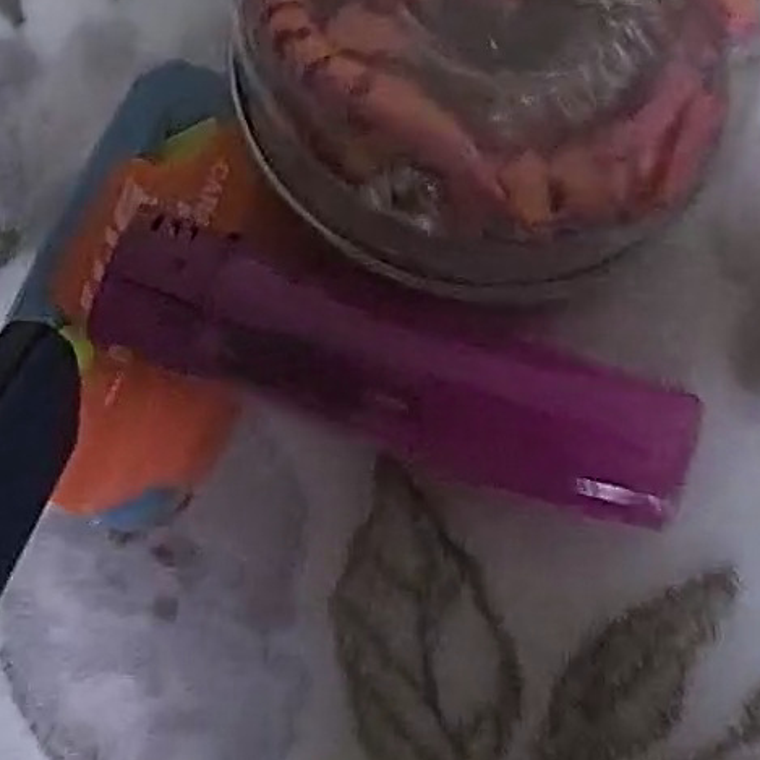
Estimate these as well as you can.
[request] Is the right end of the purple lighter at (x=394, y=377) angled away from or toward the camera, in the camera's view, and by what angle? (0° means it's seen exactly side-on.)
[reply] 1° away.
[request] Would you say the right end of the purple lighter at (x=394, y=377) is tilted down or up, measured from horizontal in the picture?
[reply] Down.
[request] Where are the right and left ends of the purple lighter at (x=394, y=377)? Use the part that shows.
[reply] (x=686, y=470) and (x=108, y=264)
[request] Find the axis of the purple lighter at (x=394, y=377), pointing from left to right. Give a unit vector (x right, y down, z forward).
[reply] x=0.94, y=0.34, z=0.00
